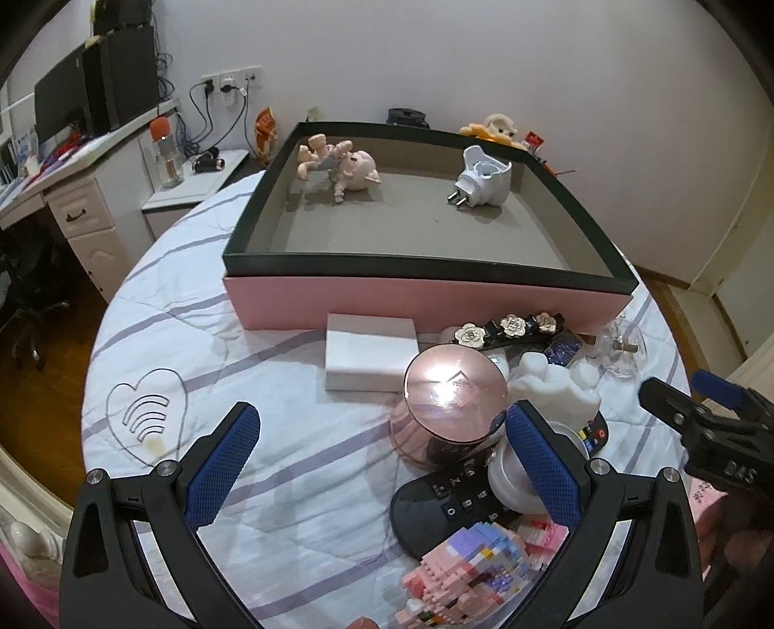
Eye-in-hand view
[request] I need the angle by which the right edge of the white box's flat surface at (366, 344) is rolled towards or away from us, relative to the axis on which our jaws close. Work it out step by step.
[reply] Normal (right, down, forward): x=0.20, y=-0.60, z=-0.78
Line between the fingertips: x=1.00, y=0.01, z=0.04
Result: 10° away from us
